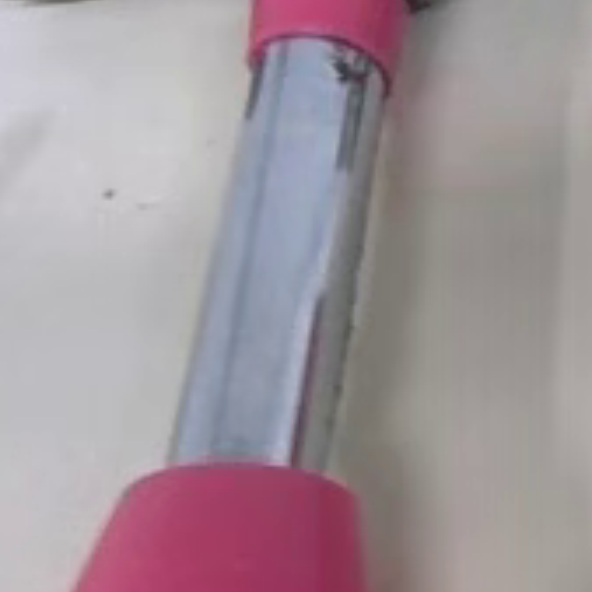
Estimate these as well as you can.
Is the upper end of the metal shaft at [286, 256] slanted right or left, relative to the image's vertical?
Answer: right
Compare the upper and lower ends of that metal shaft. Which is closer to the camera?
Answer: lower
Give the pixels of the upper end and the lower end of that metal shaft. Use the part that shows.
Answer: [328, 40] and [245, 472]
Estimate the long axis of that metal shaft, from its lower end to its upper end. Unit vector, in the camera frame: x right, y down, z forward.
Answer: (0.15, -0.84, 0.52)
